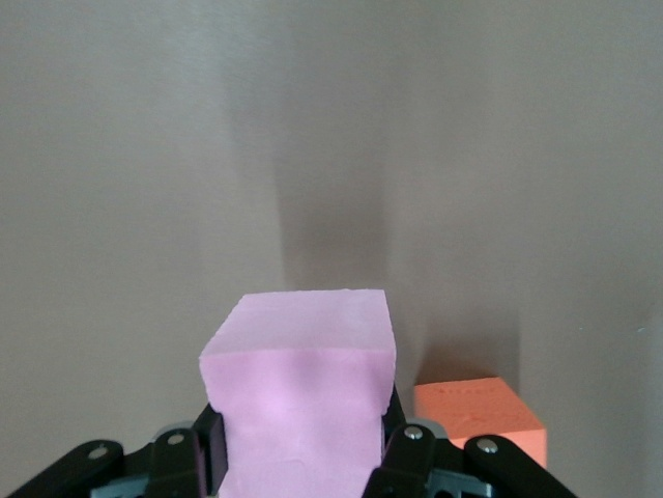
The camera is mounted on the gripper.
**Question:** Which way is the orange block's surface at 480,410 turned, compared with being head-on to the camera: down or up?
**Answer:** Up.

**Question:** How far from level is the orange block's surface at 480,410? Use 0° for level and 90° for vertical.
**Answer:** 88 deg.

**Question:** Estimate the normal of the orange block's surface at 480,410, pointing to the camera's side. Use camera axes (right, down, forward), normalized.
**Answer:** x=-0.10, y=-0.98, z=-0.16

